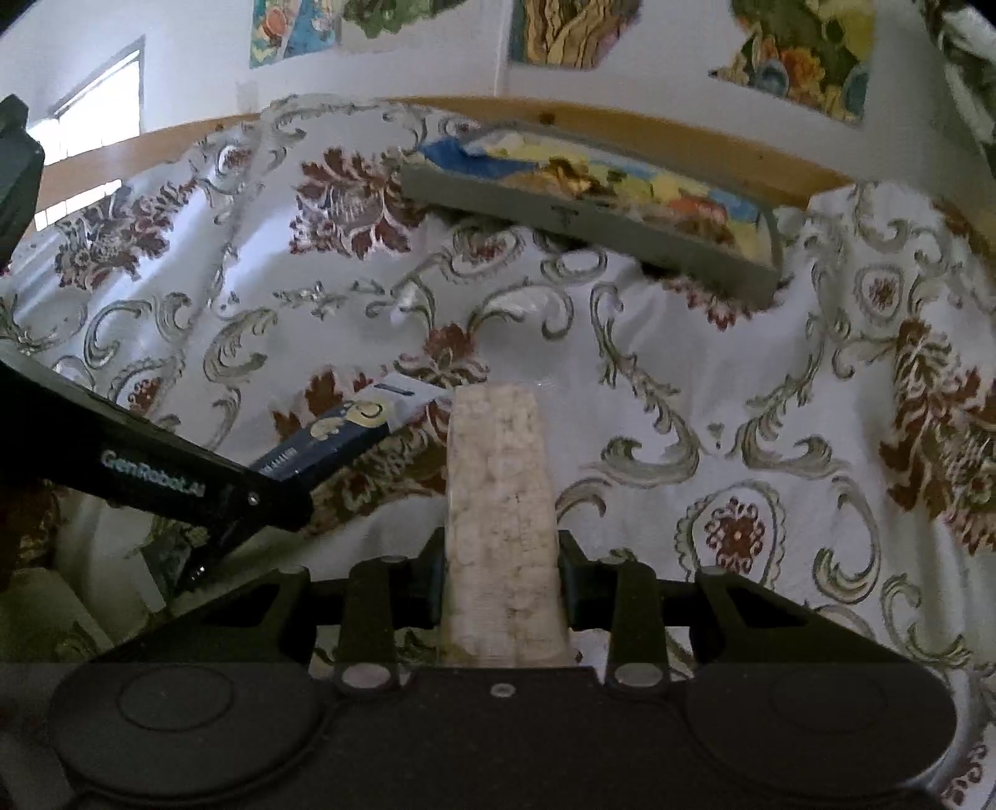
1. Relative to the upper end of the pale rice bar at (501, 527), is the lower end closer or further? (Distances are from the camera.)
Closer.
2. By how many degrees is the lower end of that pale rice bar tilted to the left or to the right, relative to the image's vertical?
1 deg to the right.
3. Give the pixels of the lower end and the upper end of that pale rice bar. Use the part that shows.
(504, 670) and (498, 384)
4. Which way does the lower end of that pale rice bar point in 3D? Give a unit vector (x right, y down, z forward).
(0.01, 0.61, -0.79)
